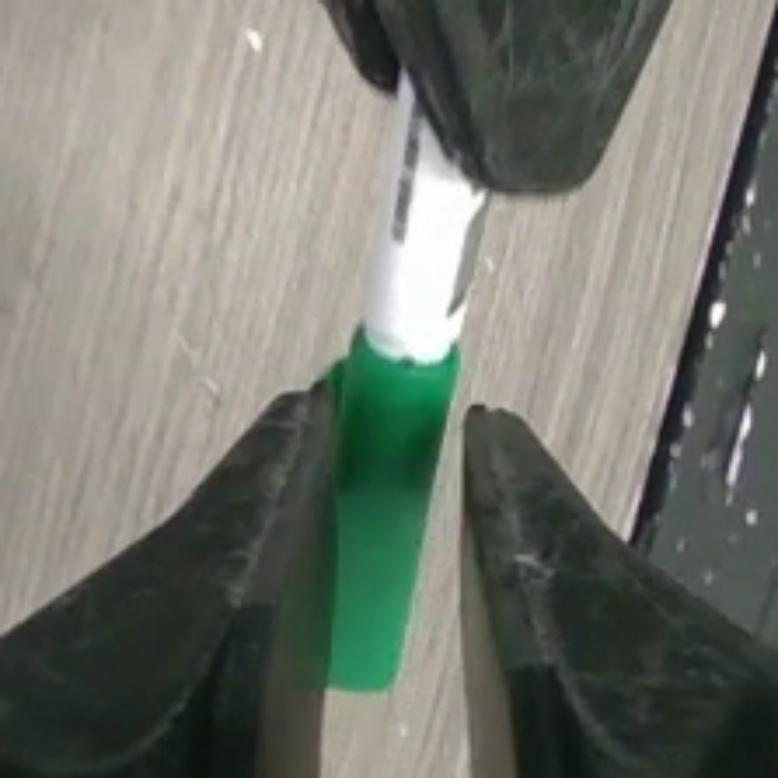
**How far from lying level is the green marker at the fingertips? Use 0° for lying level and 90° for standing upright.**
25°

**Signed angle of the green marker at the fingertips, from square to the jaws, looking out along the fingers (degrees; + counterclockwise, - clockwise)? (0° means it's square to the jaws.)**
-9

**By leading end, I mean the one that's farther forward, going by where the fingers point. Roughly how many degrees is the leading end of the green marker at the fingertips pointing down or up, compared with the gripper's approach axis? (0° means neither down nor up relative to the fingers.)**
up by 69°

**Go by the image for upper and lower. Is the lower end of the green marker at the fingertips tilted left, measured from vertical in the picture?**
yes

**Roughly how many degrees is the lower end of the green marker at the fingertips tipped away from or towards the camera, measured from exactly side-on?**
away by 36°

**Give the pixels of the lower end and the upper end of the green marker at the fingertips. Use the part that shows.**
(351, 690) and (450, 92)

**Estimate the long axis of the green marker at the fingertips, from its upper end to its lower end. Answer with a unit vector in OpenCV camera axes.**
[-0.13, 0.81, 0.57]

